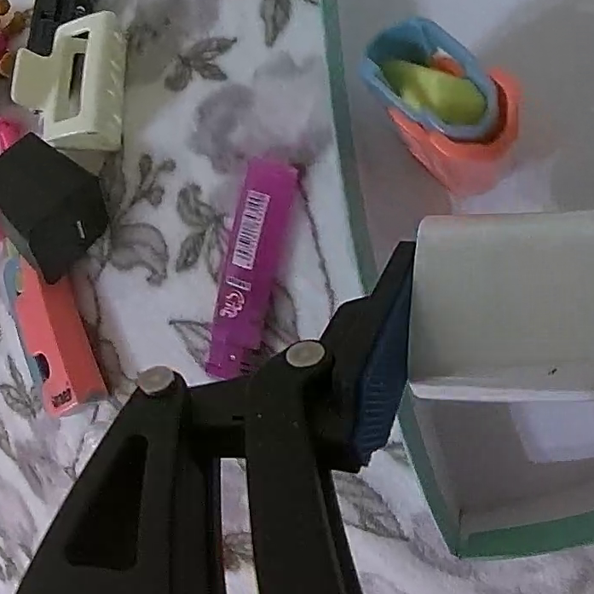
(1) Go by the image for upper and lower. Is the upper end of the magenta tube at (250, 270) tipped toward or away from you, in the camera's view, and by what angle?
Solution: toward me by 6°
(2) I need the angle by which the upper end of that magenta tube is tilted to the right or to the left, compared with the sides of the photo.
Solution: to the right by 12°
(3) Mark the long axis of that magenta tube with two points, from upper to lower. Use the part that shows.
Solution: (279, 159) and (230, 382)
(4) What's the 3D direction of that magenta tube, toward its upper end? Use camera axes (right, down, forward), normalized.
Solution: (0.24, -0.96, -0.13)
